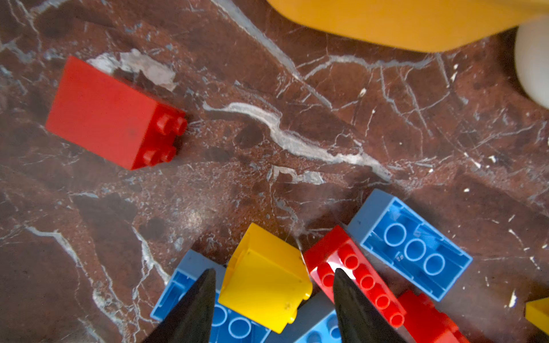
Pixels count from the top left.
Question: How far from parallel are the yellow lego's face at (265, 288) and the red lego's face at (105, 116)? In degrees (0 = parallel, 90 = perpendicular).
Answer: 4°.

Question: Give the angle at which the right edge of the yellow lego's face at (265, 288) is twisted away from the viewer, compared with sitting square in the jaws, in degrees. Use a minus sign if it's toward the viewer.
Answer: 2

